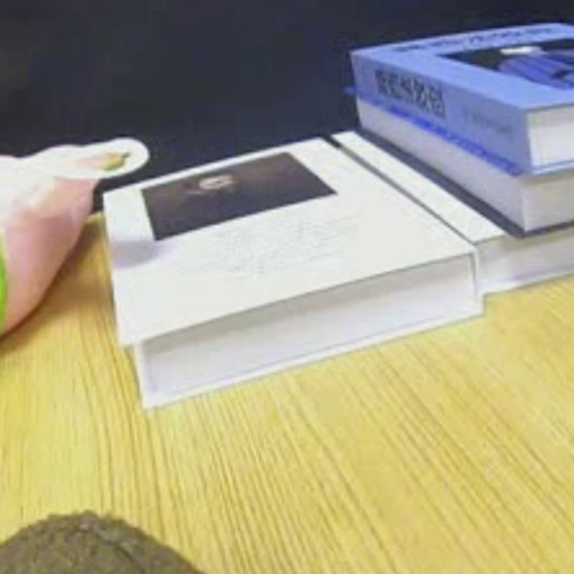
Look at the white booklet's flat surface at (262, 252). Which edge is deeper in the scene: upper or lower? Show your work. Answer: Normal (right, down, forward): (-0.21, -0.87, -0.45)
Result: upper
